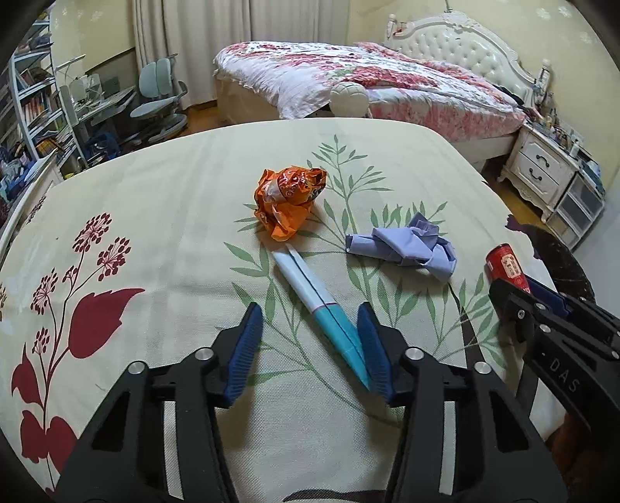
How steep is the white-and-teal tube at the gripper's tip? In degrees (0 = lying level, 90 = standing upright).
1 degree

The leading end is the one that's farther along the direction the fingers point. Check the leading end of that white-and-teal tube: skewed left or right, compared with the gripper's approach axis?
left

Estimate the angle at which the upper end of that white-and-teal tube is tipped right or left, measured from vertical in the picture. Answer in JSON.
{"direction": "left", "degrees": 34}

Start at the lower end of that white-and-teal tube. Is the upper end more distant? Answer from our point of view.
yep

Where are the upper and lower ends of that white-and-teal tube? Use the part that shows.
(282, 246) and (375, 384)

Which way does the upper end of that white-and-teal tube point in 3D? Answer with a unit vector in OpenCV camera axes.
x=-0.50, y=-0.70, z=0.51

